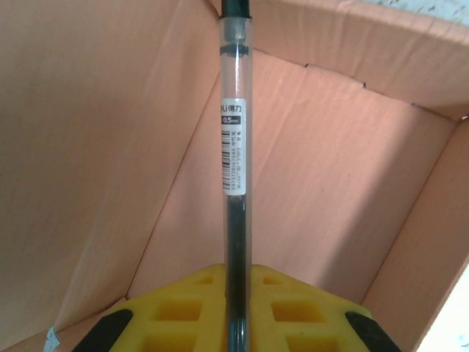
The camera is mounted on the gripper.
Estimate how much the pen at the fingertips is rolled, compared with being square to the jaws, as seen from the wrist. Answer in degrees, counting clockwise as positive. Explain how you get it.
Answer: Ends: upper 234,0; lower 239,351
Axis, lower to upper (right, down, forward): x=-0.02, y=-0.99, z=-0.12
Fingers: x=0.02, y=-0.46, z=0.89
Result: -1
